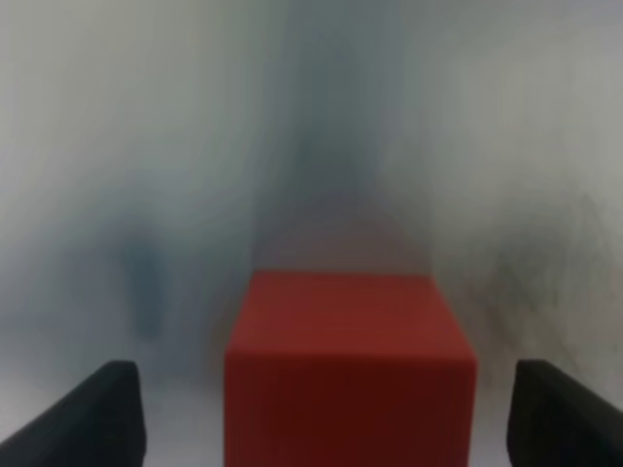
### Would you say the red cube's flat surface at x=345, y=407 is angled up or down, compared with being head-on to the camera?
down

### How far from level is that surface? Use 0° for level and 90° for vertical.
5°

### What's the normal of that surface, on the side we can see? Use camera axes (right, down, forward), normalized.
[-0.02, 0.19, -0.98]

